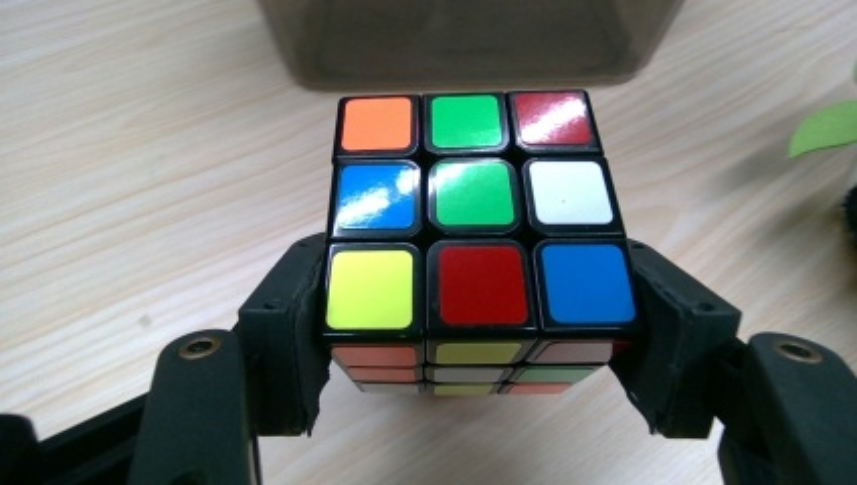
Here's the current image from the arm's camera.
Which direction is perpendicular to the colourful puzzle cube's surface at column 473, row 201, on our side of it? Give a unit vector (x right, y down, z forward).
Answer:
(-0.04, -0.46, -0.89)
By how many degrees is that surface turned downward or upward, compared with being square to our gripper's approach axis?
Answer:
Up by 45°
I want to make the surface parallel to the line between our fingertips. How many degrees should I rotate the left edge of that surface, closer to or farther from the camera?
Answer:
Turn it closer to the camera by 2°
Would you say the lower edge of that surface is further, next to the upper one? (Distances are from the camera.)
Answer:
No
